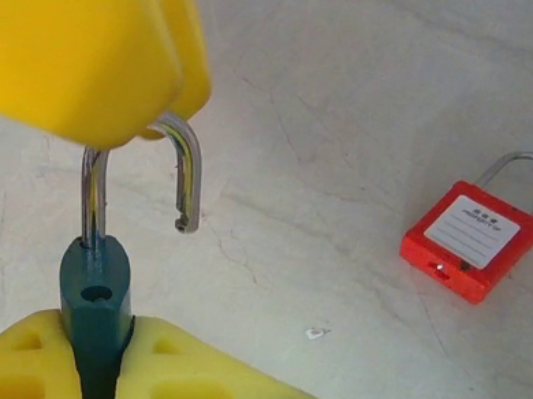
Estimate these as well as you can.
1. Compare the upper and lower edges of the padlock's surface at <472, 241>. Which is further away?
upper
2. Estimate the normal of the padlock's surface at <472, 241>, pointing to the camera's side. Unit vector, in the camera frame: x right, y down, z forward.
(-0.06, -0.55, -0.84)
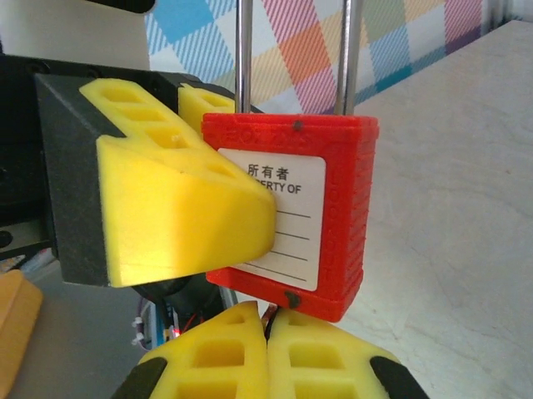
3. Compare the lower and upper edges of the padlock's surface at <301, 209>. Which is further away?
lower
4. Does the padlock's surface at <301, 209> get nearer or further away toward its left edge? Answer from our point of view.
further away
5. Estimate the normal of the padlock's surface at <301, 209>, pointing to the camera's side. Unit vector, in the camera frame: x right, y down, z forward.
(-0.47, 0.21, -0.85)
